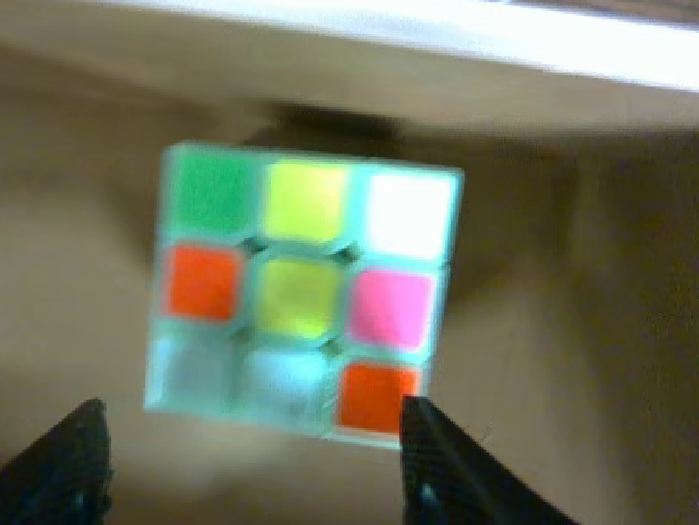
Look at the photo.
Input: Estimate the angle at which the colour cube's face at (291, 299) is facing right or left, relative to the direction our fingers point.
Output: 8 degrees left
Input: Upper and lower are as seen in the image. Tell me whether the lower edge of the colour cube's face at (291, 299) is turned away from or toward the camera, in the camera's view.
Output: away
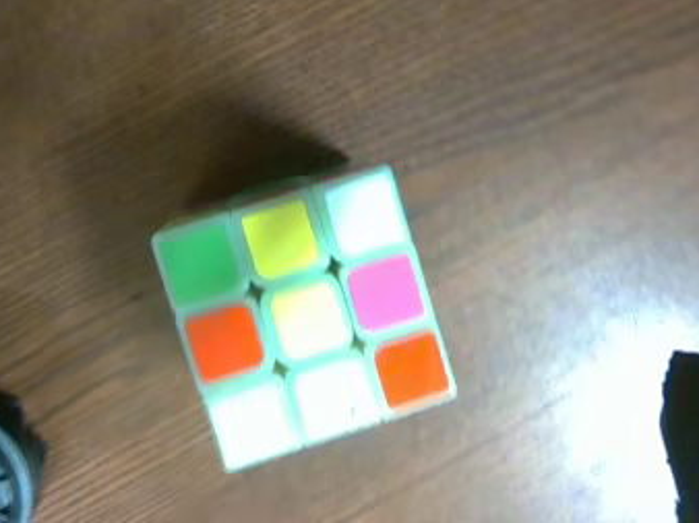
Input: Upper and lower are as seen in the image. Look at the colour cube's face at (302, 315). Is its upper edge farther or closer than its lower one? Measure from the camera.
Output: closer
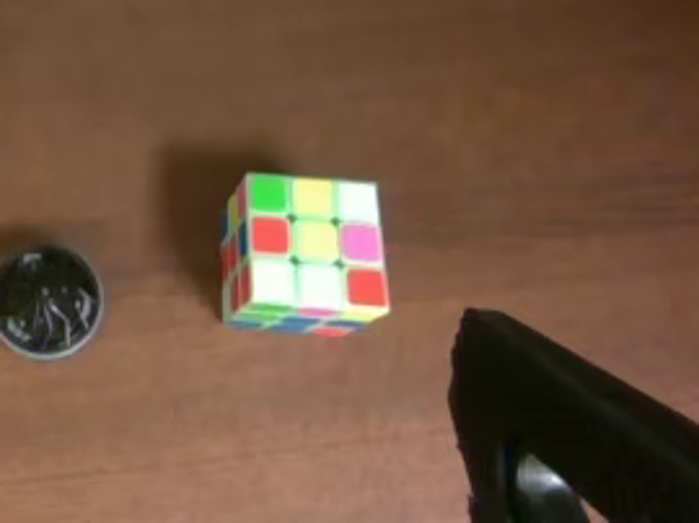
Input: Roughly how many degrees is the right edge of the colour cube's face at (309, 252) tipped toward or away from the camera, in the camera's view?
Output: 17 degrees away
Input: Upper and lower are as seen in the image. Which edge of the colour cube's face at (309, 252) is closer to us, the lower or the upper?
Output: lower
